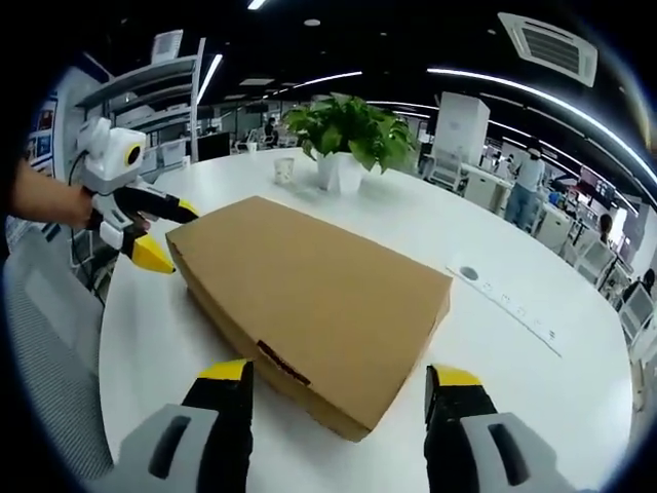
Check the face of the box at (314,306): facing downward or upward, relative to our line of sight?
up
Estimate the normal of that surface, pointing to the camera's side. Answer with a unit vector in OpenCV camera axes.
[0.04, -0.84, -0.54]
